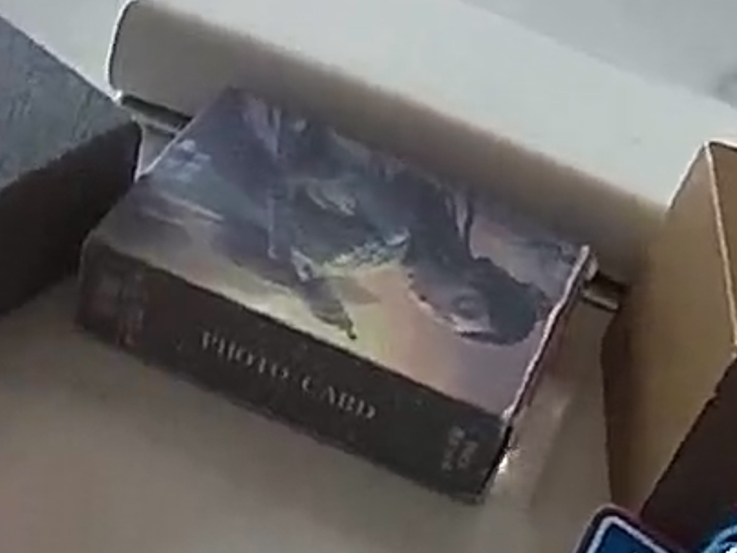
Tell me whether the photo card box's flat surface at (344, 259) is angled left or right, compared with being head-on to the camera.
right
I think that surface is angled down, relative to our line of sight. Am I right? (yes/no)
no
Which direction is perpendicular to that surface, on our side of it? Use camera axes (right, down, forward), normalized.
[0.22, -0.70, -0.68]
